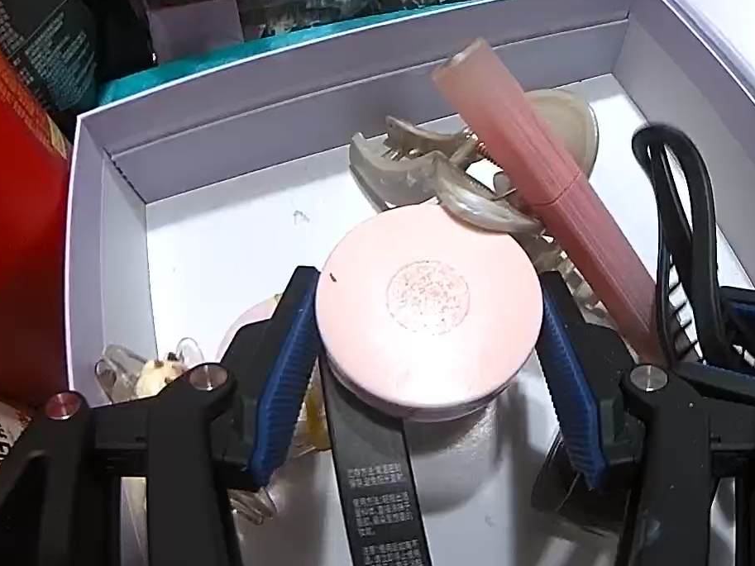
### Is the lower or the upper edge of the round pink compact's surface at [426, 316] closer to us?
The lower edge.

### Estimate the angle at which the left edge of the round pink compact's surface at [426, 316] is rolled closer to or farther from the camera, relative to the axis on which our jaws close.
1° closer to the camera.

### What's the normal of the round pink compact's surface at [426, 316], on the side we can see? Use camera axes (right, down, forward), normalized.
(-0.04, -0.40, -0.91)

